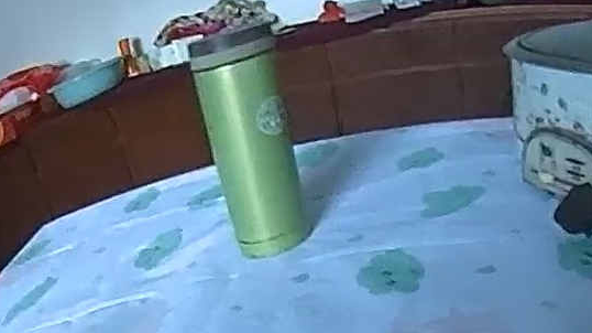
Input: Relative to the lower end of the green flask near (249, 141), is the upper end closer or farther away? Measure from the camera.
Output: Closer
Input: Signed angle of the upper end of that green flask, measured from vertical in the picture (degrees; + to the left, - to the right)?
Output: 14
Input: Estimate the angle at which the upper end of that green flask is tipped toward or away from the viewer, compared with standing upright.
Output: 0°
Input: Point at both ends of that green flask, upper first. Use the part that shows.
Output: (223, 30) and (279, 253)
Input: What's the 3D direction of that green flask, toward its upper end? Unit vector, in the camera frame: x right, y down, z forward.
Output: [-0.24, -0.92, -0.30]
